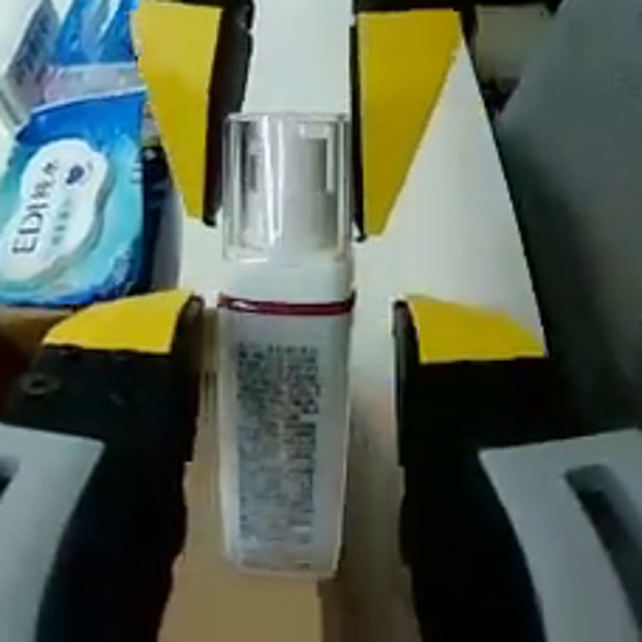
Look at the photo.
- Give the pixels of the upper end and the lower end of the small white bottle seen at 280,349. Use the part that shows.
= 284,115 and 277,576
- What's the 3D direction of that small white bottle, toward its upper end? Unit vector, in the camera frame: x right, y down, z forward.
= x=0.02, y=-0.98, z=-0.21
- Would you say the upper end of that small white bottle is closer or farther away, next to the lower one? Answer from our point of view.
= closer
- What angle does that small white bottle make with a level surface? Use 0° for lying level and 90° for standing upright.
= 35 degrees
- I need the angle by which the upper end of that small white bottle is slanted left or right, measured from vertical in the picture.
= 1 degree right
